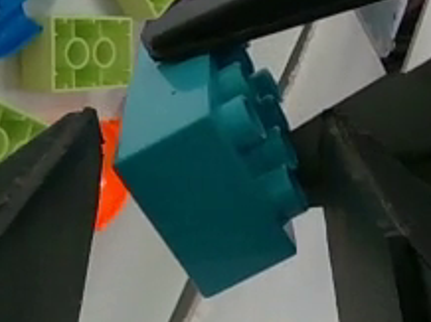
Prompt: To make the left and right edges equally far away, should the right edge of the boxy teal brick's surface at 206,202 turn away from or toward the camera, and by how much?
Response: 0 degrees

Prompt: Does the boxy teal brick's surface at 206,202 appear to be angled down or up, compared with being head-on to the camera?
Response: Down

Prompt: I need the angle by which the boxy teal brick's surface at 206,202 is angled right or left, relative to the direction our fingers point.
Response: Right by 3 degrees

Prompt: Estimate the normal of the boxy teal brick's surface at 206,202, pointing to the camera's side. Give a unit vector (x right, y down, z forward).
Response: (0.01, 0.48, -0.88)

